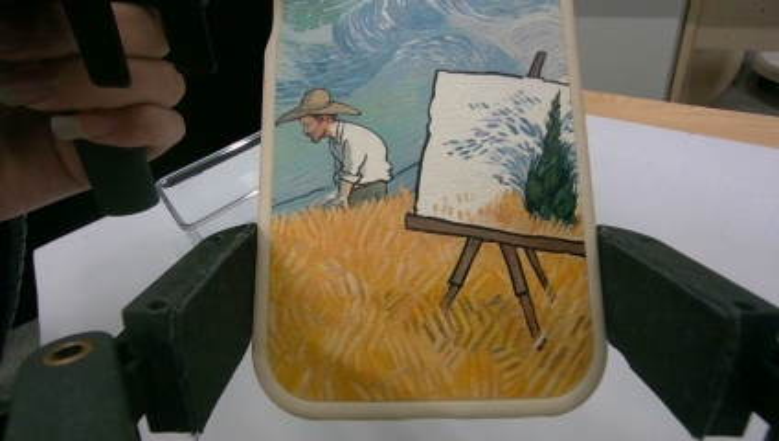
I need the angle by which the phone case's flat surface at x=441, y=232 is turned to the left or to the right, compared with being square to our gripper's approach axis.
1 degree to the left
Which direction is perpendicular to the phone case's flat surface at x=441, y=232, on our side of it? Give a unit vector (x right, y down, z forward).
x=-0.01, y=-0.12, z=-0.99
